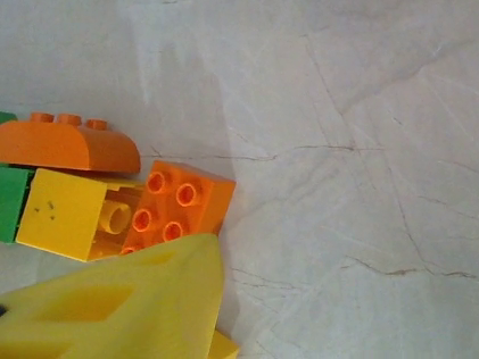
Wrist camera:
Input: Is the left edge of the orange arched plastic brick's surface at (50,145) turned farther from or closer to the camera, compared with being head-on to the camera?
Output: farther
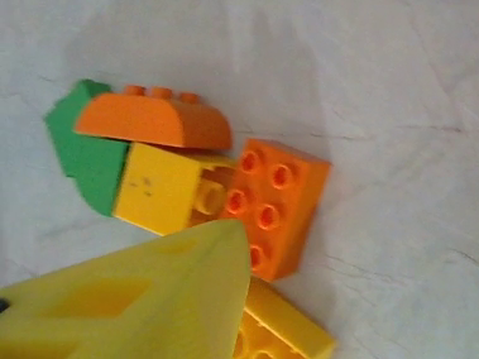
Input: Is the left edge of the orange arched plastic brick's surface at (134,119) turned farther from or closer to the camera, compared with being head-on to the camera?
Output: farther
